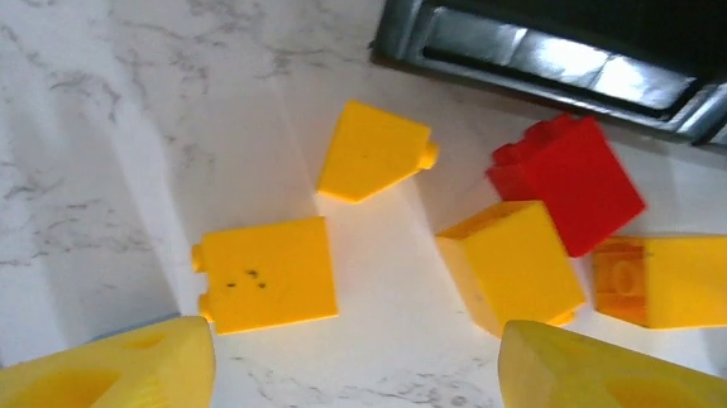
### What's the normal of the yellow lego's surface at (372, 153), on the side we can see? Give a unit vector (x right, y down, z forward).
x=0.13, y=-0.01, z=-0.99

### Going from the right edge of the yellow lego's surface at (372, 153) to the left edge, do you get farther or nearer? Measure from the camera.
nearer

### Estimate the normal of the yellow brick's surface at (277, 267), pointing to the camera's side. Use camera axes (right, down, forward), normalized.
x=0.13, y=-0.03, z=-0.99

